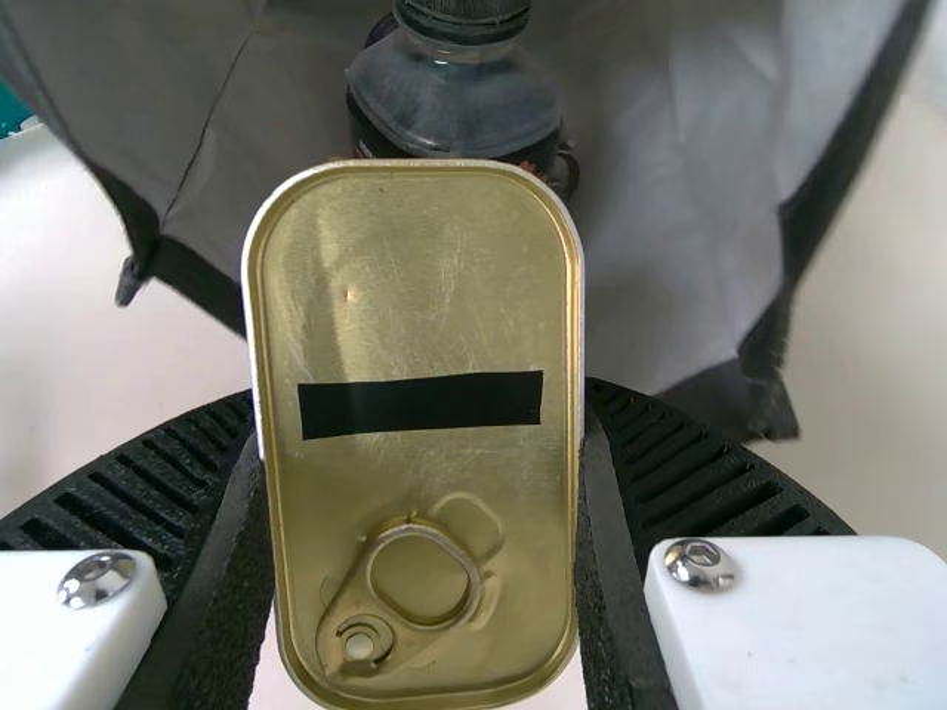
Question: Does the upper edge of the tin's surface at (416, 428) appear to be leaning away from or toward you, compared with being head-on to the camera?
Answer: Toward.

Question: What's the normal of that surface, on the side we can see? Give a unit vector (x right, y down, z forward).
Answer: (0.12, 0.09, -0.99)

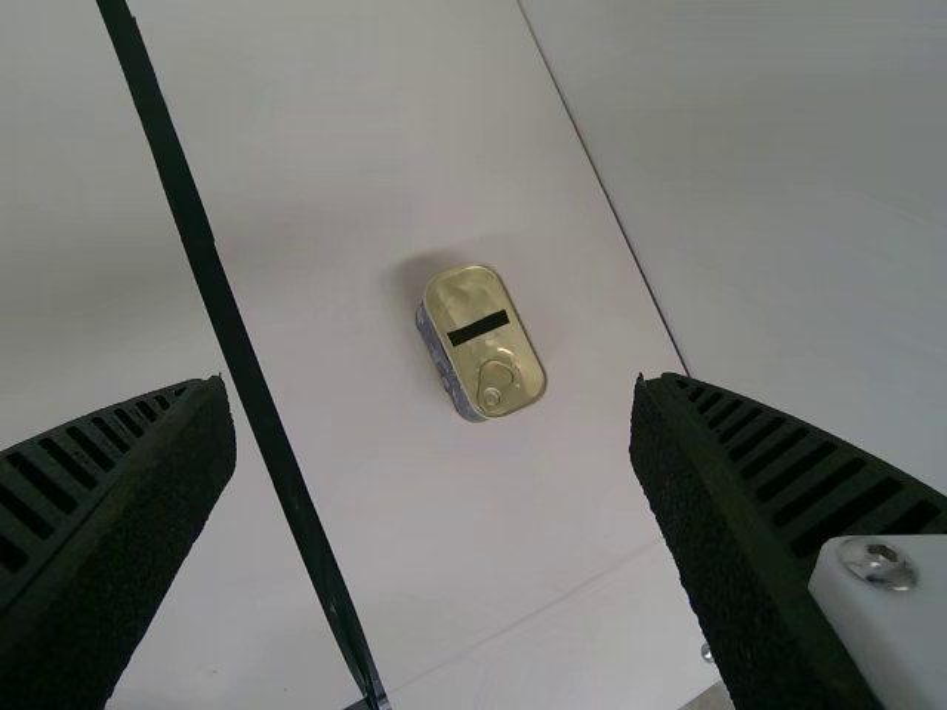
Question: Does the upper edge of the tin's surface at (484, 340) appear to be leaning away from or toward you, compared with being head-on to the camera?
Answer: Away.

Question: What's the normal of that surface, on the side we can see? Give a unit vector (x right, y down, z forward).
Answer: (0.24, -0.20, -0.95)

